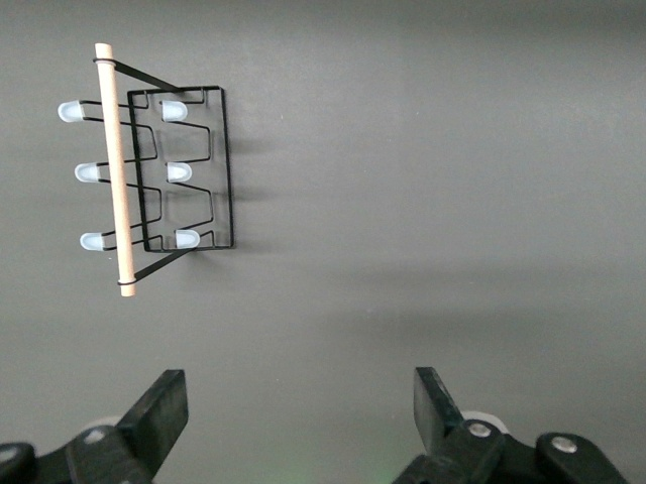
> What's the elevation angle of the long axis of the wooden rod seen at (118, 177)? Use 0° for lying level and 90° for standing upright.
2°
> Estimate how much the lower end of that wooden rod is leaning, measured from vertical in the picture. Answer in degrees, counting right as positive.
5
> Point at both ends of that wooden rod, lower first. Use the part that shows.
(129, 296) and (105, 43)
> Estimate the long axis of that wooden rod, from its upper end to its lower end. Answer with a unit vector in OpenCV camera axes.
x=0.02, y=0.99, z=0.15
